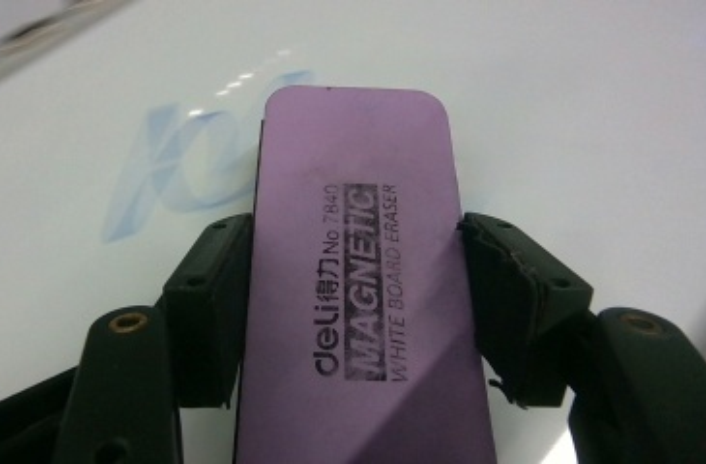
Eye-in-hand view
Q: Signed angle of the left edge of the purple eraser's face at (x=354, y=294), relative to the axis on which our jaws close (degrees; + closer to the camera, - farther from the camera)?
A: 1
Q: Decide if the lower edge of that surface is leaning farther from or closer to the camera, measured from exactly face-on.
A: closer to the camera
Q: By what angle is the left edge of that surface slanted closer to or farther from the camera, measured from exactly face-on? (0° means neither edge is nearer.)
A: 6 degrees closer to the camera
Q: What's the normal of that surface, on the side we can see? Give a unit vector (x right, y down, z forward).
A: [0.10, -0.42, -0.90]
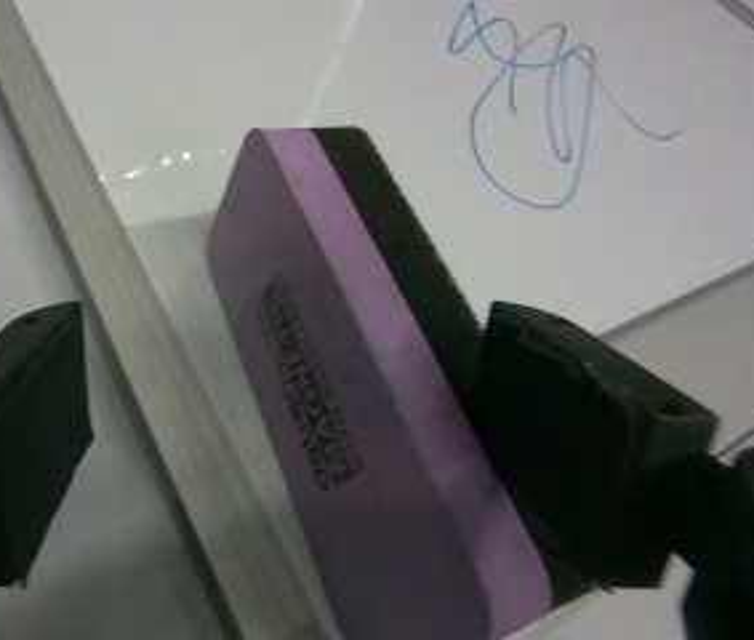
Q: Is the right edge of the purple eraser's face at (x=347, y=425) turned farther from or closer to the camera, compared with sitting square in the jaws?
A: closer to the camera
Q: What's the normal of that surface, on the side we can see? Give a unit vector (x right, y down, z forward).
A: [-0.76, 0.11, -0.64]
